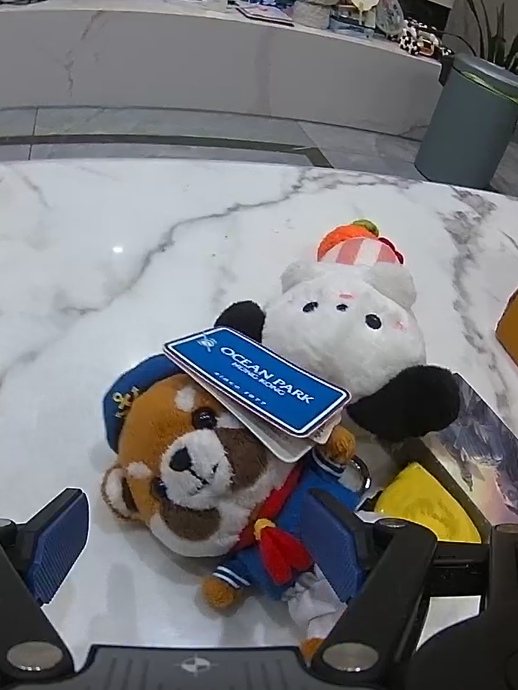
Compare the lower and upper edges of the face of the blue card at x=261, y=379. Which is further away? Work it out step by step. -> Normal (right, down, forward): x=0.21, y=-0.83, z=-0.52
Result: upper
